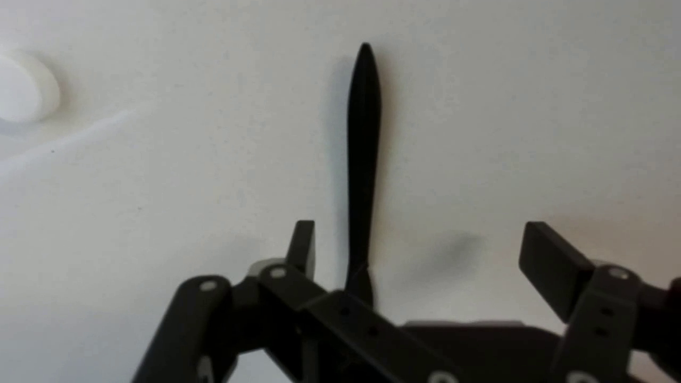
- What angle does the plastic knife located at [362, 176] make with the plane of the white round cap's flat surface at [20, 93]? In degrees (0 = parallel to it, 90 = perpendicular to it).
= 7°.
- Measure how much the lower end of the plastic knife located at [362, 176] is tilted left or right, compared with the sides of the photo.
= 2° left.
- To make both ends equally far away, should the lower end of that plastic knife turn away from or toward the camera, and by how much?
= Turn it 26° toward the camera.
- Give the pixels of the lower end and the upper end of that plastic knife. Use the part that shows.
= [356, 306] and [367, 42]
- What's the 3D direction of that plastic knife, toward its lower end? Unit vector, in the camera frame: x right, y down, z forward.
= (-0.01, 0.90, 0.44)
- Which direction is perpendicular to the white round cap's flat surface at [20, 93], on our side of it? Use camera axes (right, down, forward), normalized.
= (-0.04, 0.33, -0.94)
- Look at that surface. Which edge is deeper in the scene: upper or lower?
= The lower edge.
